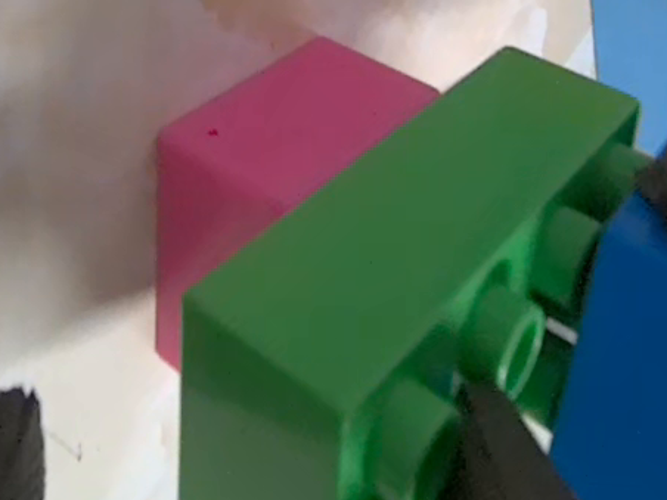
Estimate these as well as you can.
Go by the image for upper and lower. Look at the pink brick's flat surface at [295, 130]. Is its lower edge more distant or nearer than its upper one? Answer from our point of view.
Nearer.
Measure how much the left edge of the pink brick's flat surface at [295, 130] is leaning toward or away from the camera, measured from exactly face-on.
5° toward the camera.
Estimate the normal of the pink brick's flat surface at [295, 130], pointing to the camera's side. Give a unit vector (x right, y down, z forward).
x=0.07, y=-0.76, z=-0.64
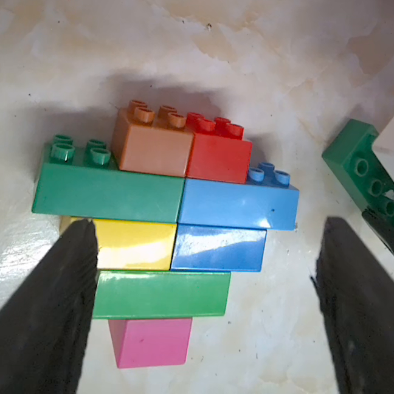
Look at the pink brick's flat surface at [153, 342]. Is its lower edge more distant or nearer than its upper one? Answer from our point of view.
More distant.
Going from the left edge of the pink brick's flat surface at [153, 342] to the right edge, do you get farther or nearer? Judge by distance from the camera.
Farther.
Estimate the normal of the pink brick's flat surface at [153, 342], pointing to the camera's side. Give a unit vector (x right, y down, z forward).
x=0.33, y=0.34, z=-0.88
